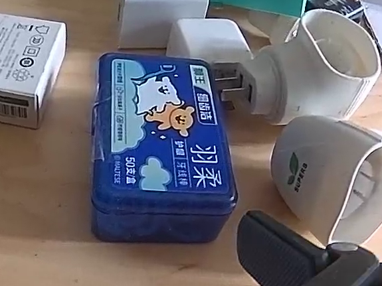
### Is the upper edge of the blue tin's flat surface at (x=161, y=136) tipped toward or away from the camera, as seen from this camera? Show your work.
Normal (right, down, forward): (0.21, -0.64, -0.74)
Result: Away.

